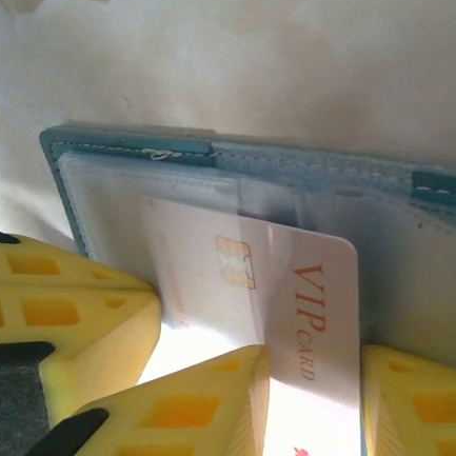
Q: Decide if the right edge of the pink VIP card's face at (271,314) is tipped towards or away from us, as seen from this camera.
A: towards
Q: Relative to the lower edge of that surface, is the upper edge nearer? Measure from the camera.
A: yes
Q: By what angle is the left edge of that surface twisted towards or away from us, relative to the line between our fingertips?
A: away by 29 deg
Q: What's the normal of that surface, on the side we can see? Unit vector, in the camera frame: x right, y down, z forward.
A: (-0.64, 0.39, -0.66)
